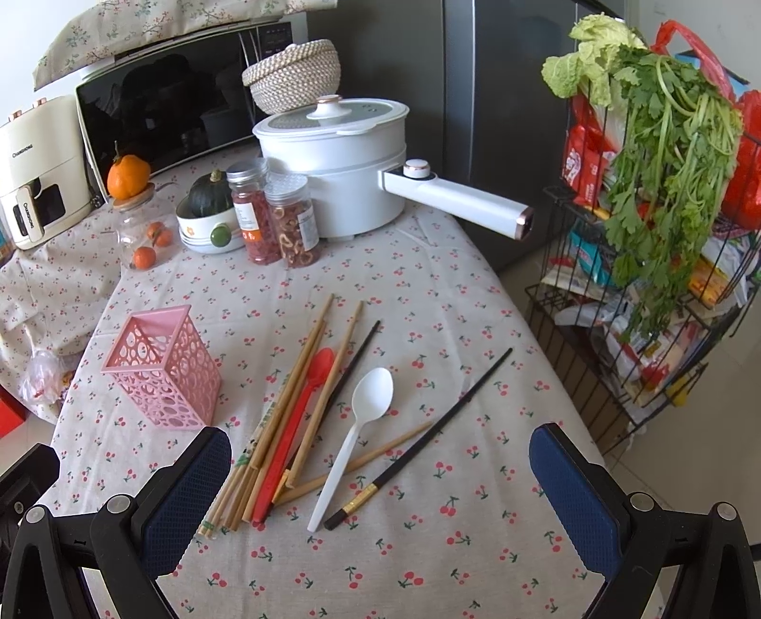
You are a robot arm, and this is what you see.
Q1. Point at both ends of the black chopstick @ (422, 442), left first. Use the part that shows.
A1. (325, 528) and (511, 348)

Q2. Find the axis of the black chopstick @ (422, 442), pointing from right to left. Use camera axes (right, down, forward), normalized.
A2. (-0.71, 0.49, -0.50)

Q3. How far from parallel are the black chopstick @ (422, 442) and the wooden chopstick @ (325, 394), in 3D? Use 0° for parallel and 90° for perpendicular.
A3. 35°

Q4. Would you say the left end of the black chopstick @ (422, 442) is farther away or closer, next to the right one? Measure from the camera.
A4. closer

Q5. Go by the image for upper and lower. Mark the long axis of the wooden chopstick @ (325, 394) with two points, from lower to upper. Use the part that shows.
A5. (289, 488) and (362, 301)

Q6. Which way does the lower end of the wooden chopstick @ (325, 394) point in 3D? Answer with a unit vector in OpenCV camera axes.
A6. (-0.20, 0.61, -0.77)

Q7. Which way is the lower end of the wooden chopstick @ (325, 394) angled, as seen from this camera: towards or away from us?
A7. towards

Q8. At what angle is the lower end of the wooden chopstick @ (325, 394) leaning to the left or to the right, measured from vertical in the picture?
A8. left by 21°

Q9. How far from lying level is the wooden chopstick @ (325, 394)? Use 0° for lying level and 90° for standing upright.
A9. 4°

